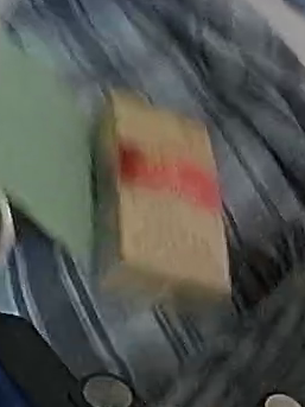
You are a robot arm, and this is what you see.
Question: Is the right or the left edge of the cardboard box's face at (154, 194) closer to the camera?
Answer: left

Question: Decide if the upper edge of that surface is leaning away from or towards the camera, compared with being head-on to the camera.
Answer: away

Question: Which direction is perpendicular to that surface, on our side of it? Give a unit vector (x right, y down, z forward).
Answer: (0.51, -0.59, -0.63)

